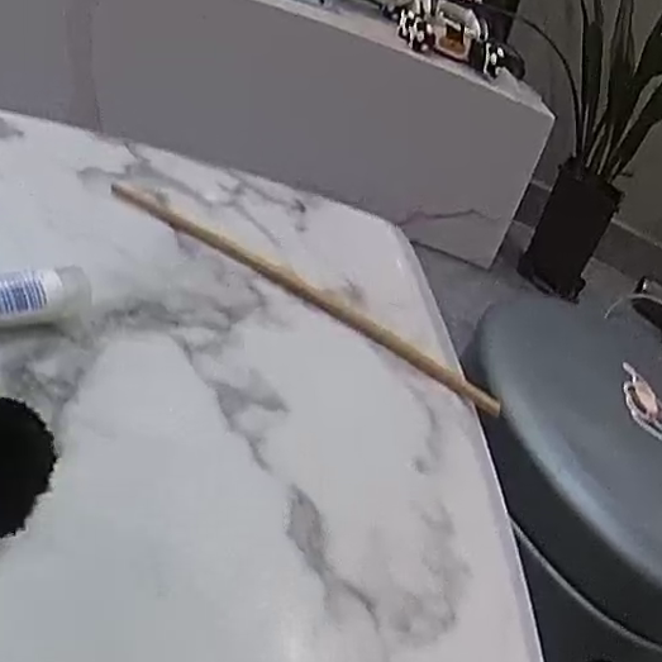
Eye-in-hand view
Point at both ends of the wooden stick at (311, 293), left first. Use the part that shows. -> (111, 188) and (500, 414)
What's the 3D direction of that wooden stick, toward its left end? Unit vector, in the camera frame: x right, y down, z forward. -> x=-0.88, y=-0.48, z=0.03
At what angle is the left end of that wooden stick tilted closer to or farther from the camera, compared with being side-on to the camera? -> Farther from the camera by 4 deg.
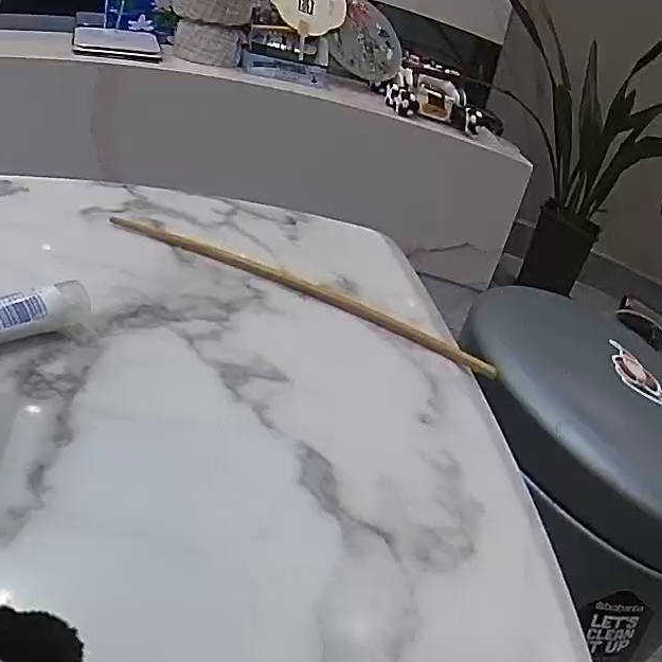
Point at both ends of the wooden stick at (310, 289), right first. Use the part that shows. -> (501, 379) and (110, 220)
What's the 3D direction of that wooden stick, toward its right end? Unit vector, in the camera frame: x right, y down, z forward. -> x=0.93, y=0.37, z=-0.08
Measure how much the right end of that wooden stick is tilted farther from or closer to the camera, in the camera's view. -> Closer to the camera by 7 deg.
